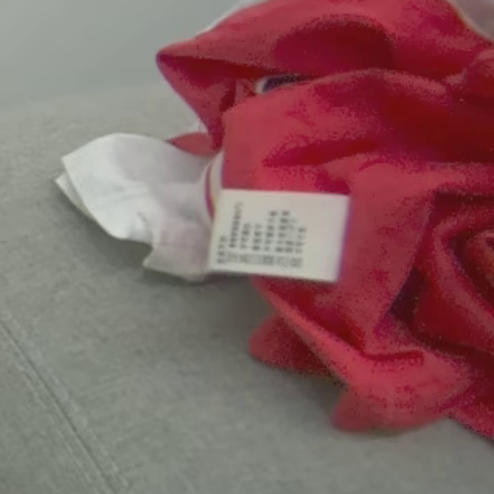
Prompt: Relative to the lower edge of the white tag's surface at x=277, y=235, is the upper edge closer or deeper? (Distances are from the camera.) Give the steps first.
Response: Normal (right, down, forward): x=-0.02, y=-0.16, z=-0.99
Result: deeper

